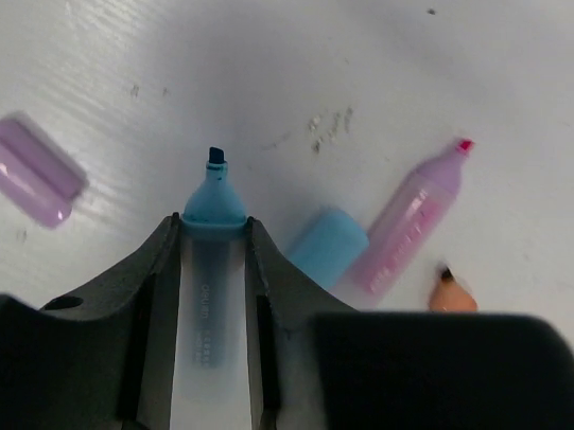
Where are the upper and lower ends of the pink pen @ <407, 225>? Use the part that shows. <466, 138> and <351, 307>
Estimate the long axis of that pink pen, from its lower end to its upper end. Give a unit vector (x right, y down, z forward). (0.52, -0.84, -0.19)
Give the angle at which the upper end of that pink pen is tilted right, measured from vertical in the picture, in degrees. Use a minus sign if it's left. 34
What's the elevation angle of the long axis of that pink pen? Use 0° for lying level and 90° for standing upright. 1°
